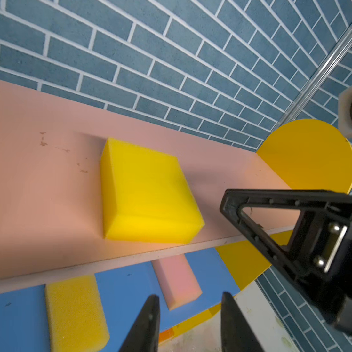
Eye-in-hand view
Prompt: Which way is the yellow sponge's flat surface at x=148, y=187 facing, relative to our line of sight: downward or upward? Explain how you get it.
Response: Normal (right, down, forward): x=0.49, y=-0.69, z=-0.53
Result: Upward

